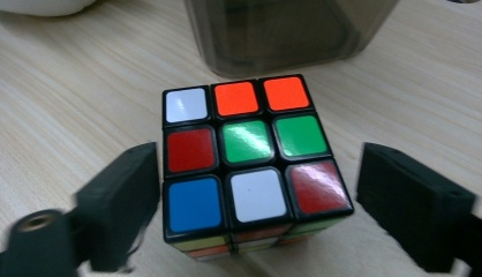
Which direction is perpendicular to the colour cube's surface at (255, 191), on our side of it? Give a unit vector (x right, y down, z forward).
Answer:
x=0.02, y=-0.49, z=-0.87
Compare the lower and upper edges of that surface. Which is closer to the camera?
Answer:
The lower edge.
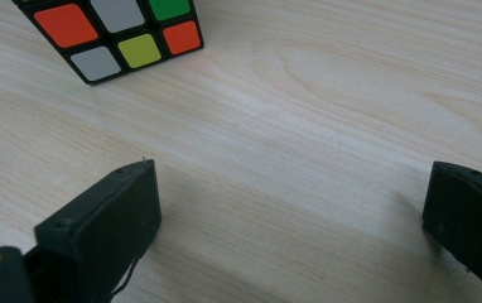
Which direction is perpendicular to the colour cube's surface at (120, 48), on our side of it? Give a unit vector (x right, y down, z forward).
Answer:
x=0.39, y=0.79, z=-0.47
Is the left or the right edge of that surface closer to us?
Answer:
The left edge.
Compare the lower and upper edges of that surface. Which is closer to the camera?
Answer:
The upper edge.
